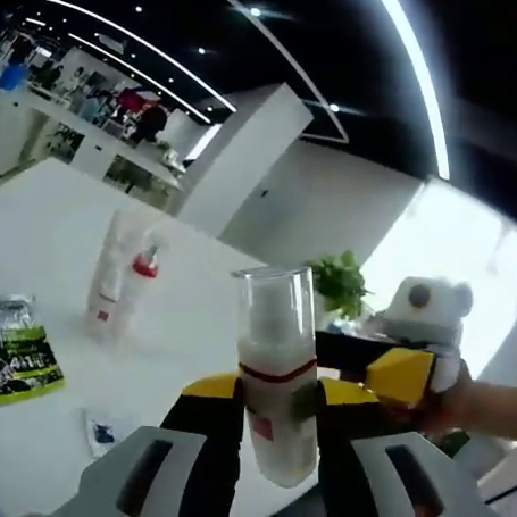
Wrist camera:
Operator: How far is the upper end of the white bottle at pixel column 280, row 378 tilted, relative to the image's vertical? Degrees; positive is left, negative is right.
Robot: 3
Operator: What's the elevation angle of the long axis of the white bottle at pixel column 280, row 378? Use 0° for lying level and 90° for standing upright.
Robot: 51 degrees
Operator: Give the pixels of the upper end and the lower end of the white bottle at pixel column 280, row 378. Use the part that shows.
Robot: column 274, row 267 and column 286, row 487
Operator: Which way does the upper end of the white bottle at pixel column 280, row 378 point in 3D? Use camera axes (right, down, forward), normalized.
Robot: [-0.05, -1.00, -0.04]
